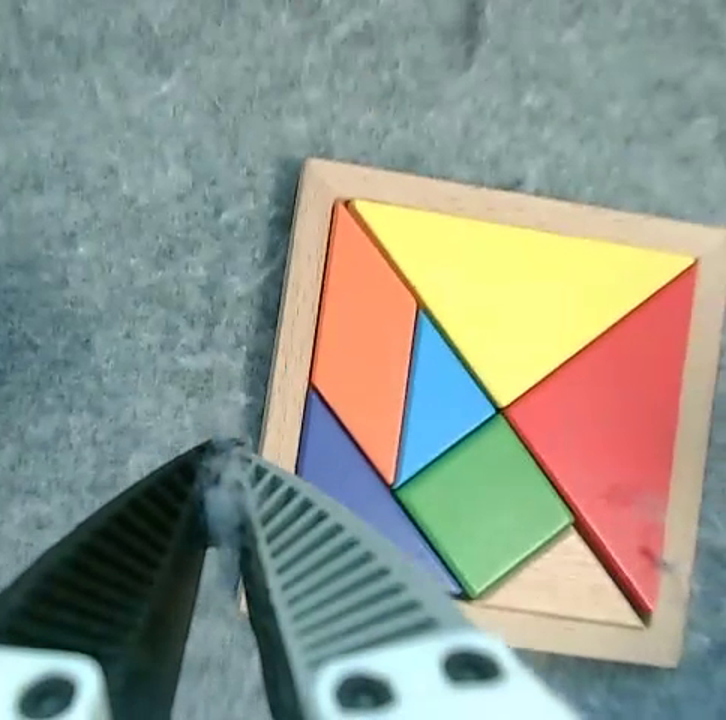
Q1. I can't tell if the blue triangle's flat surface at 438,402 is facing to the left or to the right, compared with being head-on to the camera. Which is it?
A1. Right

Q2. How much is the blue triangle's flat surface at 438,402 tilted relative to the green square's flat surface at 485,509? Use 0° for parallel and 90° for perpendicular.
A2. 1 degree

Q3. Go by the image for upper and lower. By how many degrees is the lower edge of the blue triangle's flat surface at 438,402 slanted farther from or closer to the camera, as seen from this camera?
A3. 0 degrees

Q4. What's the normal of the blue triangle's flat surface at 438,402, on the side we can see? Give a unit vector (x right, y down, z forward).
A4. x=0.22, y=-0.06, z=-0.97

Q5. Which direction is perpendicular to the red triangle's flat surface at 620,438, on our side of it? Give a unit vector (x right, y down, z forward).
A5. x=0.26, y=-0.05, z=-0.96

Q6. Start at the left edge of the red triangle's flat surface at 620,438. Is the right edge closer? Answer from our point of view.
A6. No

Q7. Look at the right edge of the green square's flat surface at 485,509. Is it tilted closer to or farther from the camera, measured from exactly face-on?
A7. Farther

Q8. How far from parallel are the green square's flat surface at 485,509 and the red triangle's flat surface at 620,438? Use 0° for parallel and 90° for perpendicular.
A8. 2 degrees

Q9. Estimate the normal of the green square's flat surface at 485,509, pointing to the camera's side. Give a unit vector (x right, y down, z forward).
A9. x=0.23, y=-0.04, z=-0.97

